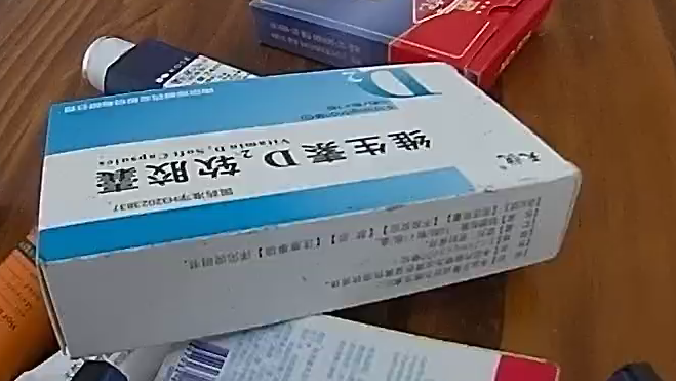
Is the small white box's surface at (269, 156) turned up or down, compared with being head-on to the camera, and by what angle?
Up by 57°.
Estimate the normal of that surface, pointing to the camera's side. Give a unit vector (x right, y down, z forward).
(0.06, -0.81, -0.59)
